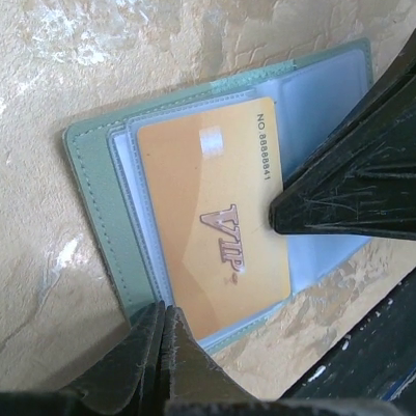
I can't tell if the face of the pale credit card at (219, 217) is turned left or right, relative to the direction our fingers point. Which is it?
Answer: Right.
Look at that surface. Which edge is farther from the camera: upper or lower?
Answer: Lower.
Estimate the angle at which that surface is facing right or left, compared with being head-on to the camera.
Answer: Right by 33°.
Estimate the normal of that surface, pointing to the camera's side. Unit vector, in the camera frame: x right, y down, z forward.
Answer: (0.52, 0.14, -0.84)
